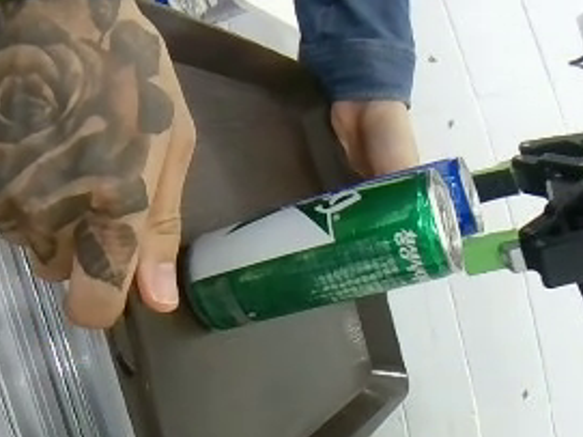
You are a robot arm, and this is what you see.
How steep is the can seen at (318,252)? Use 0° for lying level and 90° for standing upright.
85 degrees
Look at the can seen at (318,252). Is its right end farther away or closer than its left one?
closer
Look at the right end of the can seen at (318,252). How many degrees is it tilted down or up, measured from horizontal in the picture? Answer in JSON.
{"direction": "up", "degrees": 16}
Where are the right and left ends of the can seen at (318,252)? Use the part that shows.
(455,214) and (182,294)
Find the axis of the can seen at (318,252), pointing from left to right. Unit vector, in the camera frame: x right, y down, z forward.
x=0.90, y=-0.30, z=-0.30
